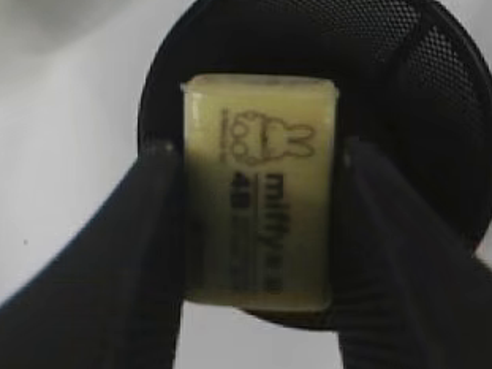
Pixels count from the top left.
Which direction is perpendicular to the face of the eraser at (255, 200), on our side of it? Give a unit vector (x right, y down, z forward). (-0.10, 0.31, -0.94)
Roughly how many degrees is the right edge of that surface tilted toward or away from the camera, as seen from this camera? 6° toward.
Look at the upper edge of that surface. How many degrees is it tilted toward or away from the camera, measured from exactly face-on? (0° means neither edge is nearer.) 19° toward.
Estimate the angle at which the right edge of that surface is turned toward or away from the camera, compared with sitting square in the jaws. 7° toward.
